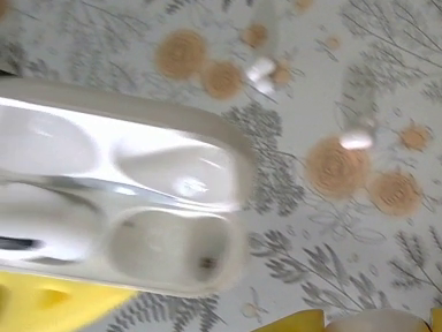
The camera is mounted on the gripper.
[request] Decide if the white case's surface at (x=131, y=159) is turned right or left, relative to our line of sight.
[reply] left
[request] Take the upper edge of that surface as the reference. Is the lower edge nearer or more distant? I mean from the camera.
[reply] more distant
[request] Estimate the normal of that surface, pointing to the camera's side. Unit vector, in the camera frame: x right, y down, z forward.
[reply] x=-0.25, y=0.55, z=-0.79
